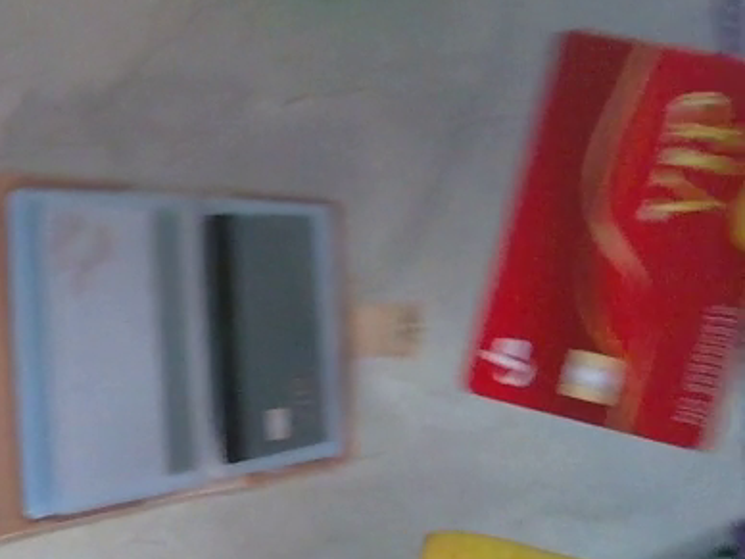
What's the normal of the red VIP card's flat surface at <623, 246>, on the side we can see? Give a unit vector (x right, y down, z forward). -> (0.08, 0.02, -1.00)
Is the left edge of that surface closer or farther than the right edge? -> closer
